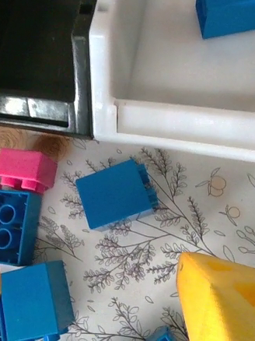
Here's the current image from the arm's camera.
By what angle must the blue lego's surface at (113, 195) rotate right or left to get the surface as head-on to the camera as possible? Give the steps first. Normal (right, down, forward): [-0.12, -0.22, -0.97]
Result: turn it right by 9°
